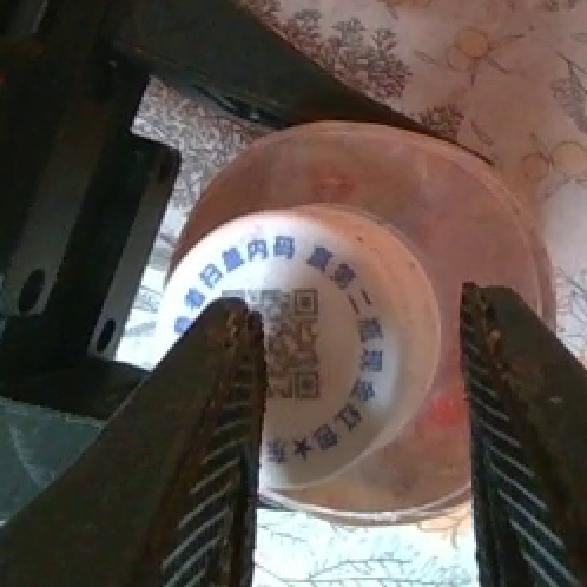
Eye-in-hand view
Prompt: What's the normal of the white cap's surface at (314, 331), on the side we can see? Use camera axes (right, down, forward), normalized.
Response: [-0.17, 0.07, -0.98]

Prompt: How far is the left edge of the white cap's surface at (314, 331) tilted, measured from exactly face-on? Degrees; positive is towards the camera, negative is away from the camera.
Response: -8

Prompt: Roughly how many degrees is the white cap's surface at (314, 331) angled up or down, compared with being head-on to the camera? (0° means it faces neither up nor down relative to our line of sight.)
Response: 6° down.

